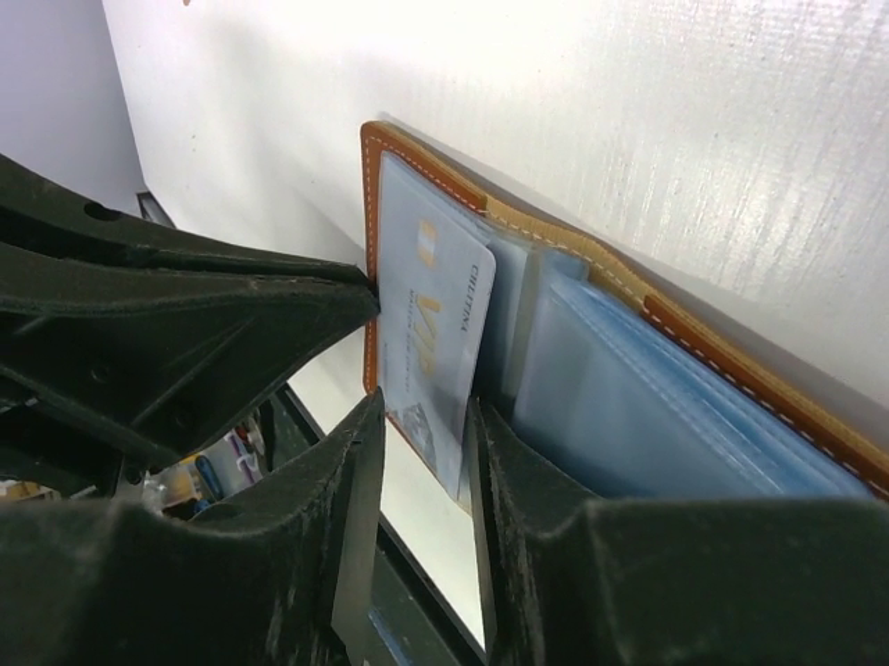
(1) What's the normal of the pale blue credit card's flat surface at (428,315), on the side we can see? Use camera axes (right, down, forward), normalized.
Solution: x=-0.85, y=0.23, z=-0.47
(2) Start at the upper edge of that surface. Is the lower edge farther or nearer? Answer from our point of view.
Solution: Farther
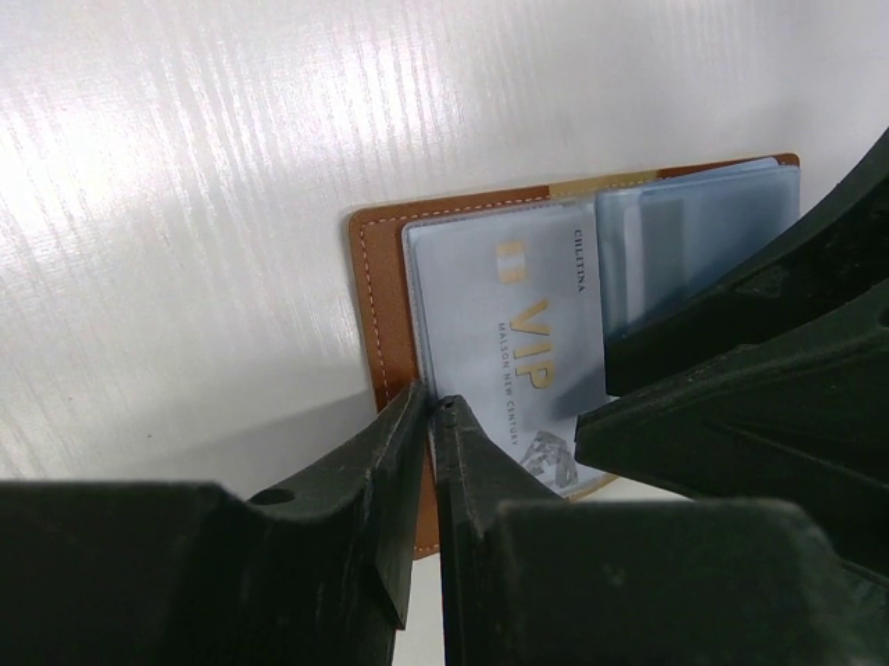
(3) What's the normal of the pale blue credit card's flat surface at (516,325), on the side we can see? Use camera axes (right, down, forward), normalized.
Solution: x=0.32, y=0.18, z=-0.93
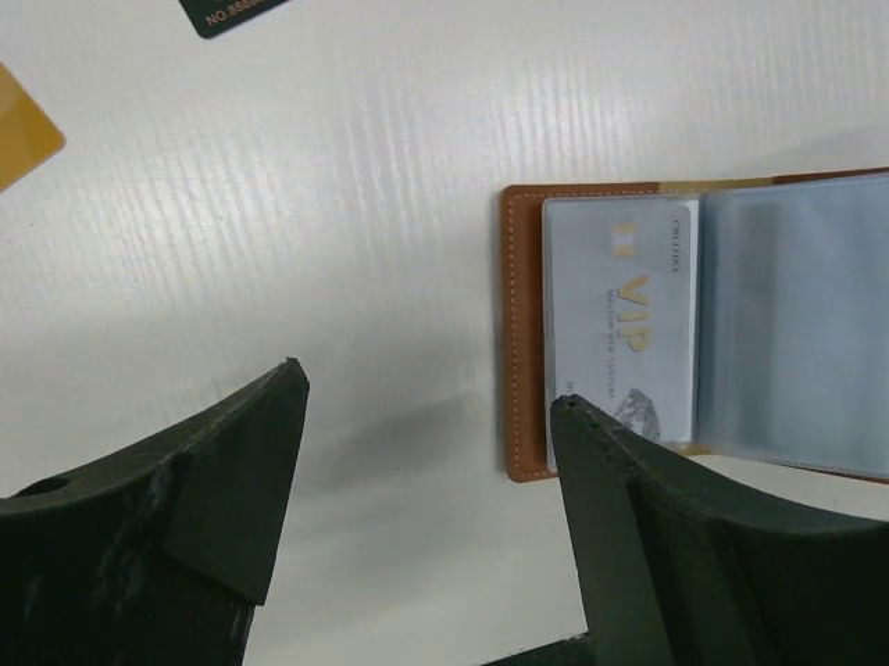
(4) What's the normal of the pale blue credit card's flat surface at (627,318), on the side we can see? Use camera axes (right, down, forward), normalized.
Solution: x=0.15, y=0.13, z=-0.98
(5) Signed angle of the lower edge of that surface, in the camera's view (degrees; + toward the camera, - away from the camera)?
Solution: -7
